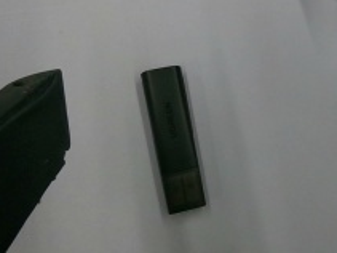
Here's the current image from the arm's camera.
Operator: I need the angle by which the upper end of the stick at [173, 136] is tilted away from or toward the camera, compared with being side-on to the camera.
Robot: 3 degrees away from the camera.
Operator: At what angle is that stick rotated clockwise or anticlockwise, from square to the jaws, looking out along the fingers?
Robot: 15 degrees anticlockwise.
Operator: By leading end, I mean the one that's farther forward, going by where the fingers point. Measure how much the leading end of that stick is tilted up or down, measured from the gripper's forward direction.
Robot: 57 degrees up.
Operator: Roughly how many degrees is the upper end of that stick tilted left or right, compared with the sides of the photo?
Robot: 11 degrees left.
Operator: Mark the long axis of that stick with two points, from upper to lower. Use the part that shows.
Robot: [160, 68] and [188, 210]
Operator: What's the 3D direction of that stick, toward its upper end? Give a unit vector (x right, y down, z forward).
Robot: [-0.20, -0.98, 0.09]
